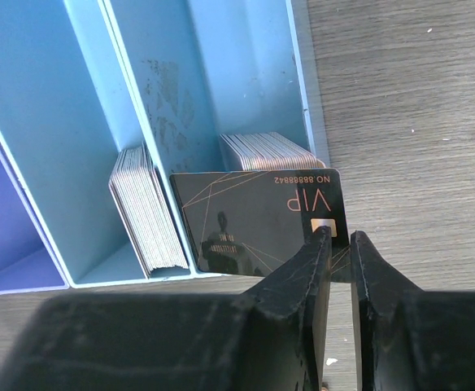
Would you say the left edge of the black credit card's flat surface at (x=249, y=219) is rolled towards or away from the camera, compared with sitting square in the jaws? Away from the camera.
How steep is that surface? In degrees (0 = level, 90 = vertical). 15 deg.
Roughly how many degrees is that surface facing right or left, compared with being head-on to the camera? Left by 36 deg.
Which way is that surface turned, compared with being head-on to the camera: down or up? Down.
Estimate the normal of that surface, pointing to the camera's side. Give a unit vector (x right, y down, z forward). x=-0.58, y=0.31, z=-0.76
